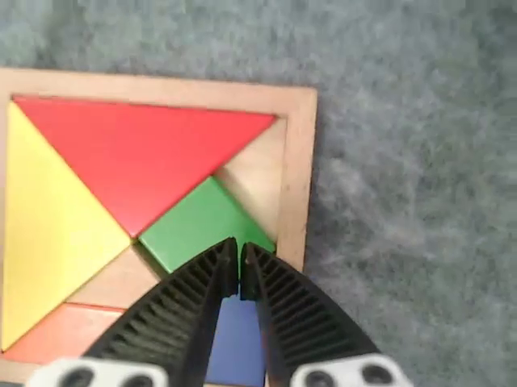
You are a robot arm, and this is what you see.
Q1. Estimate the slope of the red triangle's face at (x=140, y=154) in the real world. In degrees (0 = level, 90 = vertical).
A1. 2°.

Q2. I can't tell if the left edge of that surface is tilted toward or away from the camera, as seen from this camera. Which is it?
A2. Away.

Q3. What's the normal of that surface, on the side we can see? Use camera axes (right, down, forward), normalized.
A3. x=-0.07, y=0.06, z=-1.00

